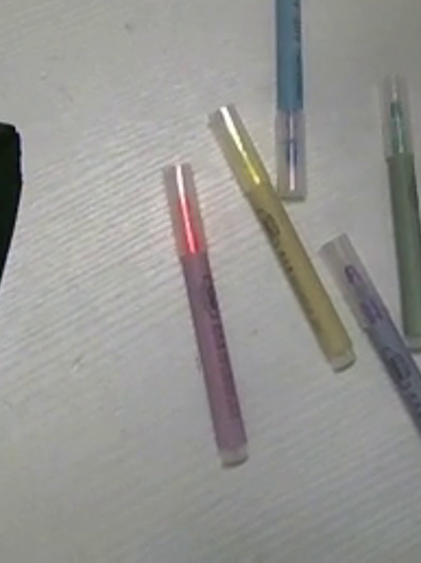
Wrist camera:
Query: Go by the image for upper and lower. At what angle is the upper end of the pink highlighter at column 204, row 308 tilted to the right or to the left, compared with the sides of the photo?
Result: 11 deg left.
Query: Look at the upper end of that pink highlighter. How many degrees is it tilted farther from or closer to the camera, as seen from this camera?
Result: 6 deg farther.
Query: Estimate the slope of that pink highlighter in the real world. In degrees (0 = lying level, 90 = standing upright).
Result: 1 deg.
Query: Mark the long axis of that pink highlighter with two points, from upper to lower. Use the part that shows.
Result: column 175, row 164 and column 236, row 464
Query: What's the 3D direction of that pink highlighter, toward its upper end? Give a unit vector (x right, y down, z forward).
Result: (-0.21, -0.97, 0.13)
